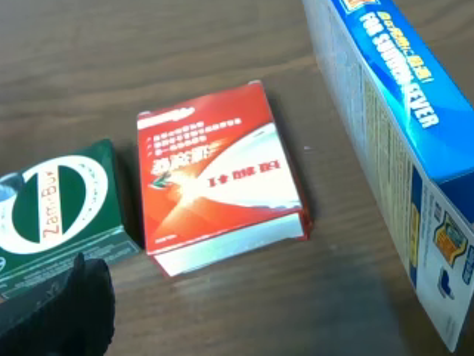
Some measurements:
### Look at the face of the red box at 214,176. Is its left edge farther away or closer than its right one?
Farther away.

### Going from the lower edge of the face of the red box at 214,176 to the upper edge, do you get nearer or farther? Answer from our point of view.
Farther.

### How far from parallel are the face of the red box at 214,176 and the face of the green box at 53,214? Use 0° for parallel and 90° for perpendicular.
2 deg.

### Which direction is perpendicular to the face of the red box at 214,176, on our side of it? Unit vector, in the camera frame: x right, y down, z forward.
[-0.22, -0.54, -0.81]

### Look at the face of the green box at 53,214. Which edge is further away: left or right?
The left edge.

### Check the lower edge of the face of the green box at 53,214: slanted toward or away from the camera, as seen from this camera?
Toward the camera.

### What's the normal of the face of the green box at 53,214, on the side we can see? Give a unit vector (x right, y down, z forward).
[-0.25, -0.57, -0.79]

